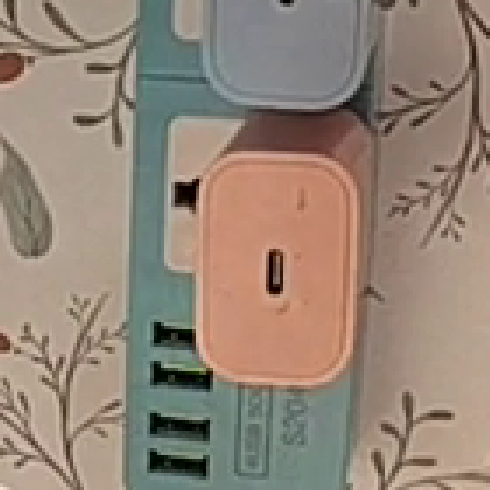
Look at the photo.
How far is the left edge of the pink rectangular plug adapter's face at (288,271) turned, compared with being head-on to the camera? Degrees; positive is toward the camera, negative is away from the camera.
-6
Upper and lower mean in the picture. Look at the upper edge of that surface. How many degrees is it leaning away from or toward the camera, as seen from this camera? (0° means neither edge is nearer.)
18 degrees toward
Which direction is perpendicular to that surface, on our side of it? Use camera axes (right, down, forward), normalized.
x=-0.14, y=0.29, z=-0.95
